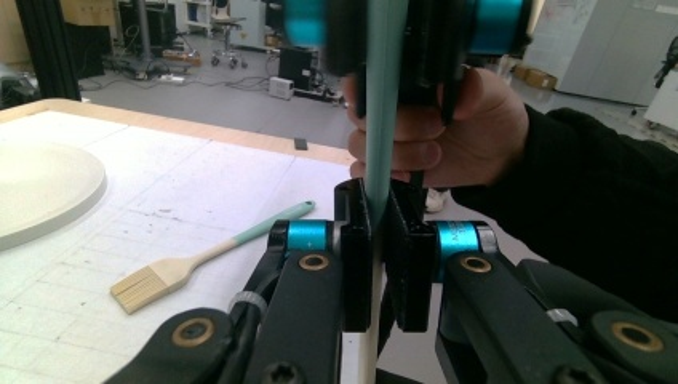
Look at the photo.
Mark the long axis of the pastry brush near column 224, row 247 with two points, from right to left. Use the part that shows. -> column 313, row 201 and column 115, row 302
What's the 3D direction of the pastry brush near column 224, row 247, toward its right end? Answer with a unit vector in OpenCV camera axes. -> (0.59, -0.31, 0.74)
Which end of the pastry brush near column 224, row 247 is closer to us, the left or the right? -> left
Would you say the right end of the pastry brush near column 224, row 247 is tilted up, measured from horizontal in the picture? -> yes
